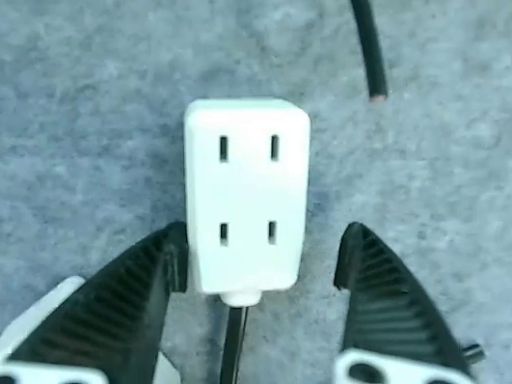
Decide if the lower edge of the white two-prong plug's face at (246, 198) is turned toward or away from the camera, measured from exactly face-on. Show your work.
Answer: Normal (right, down, forward): [0.15, 0.33, -0.93]
Result: away
